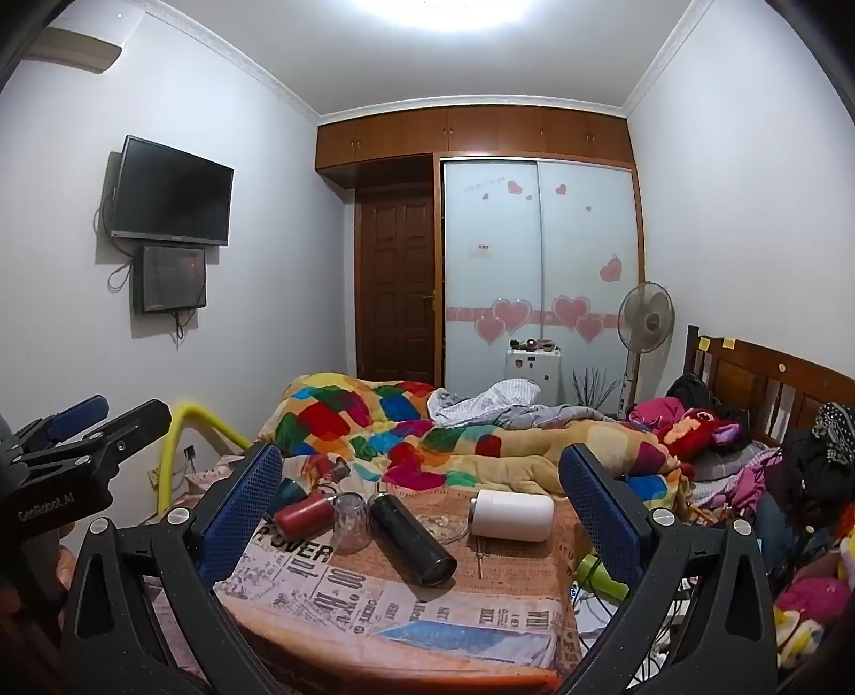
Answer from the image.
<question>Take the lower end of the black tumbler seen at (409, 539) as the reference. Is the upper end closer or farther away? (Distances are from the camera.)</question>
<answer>Farther away.</answer>
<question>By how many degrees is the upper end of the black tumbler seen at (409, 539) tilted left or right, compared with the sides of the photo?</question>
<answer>39 degrees left.</answer>
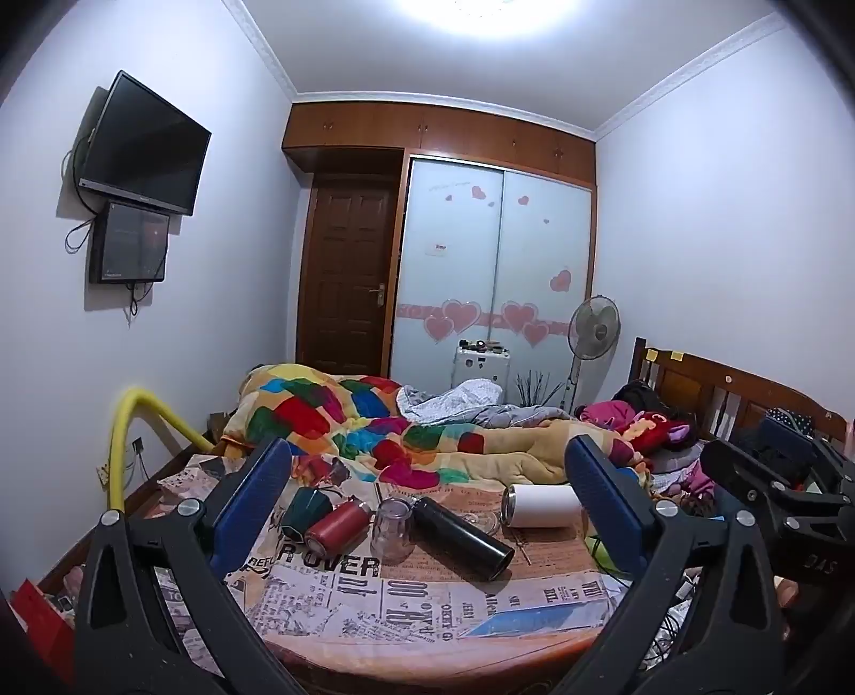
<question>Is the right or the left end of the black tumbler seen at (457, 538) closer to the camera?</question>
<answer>Right.</answer>
